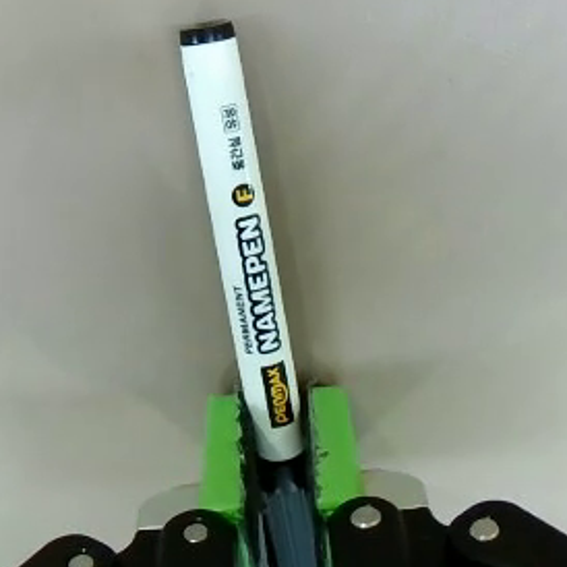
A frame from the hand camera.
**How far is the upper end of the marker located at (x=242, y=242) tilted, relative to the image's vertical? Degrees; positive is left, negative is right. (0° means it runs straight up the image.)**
11

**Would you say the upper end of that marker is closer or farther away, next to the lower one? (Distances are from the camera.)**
closer

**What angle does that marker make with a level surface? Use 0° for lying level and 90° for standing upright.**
6°

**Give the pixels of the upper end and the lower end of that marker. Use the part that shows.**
(x=202, y=23) and (x=283, y=461)

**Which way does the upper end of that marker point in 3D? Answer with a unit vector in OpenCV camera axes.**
[-0.16, -0.93, -0.34]

